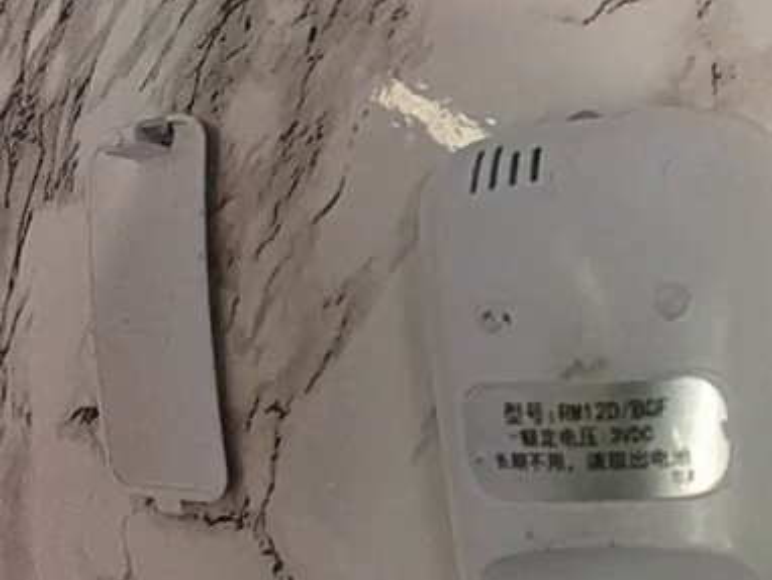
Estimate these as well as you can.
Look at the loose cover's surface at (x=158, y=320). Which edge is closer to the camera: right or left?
The right edge

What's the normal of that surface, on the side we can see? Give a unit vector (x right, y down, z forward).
x=-0.41, y=0.02, z=-0.91

